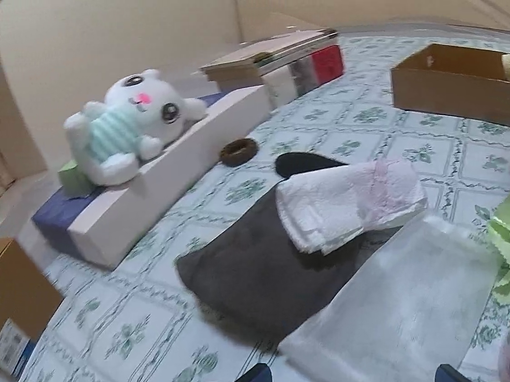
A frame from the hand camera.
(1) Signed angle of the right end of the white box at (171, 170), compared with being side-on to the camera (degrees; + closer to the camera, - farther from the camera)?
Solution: -34
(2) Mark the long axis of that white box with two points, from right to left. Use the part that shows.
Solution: (268, 93) and (87, 261)
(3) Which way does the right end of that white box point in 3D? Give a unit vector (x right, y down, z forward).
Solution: x=0.53, y=-0.60, z=0.60
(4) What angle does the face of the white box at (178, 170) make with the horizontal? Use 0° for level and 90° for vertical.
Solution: 81°
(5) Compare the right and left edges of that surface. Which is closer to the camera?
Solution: the left edge
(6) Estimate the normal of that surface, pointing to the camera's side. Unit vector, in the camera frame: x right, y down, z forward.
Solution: x=0.73, y=-0.05, z=-0.68
